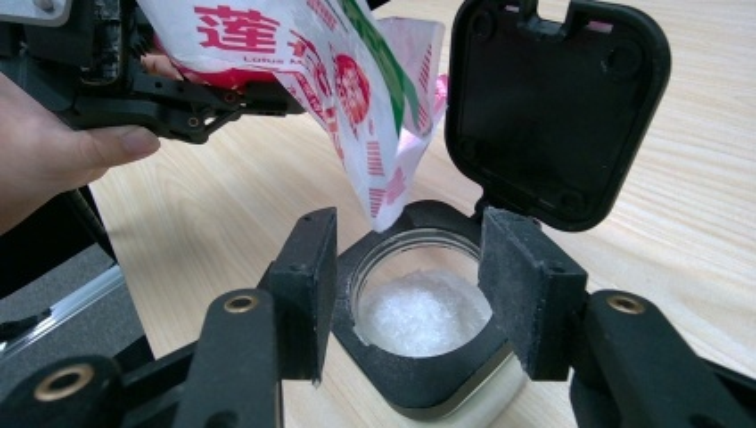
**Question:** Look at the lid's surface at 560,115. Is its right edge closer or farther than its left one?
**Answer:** closer

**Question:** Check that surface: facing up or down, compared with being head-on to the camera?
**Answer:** down

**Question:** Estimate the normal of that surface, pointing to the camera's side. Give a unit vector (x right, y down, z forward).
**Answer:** (-0.81, 0.42, -0.42)

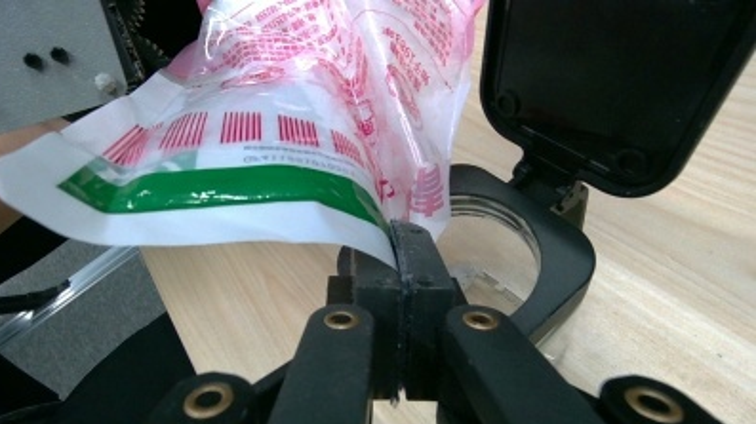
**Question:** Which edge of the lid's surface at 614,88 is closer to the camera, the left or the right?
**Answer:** the right edge

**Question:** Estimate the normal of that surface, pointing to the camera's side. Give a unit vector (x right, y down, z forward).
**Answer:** (-0.81, 0.46, -0.36)

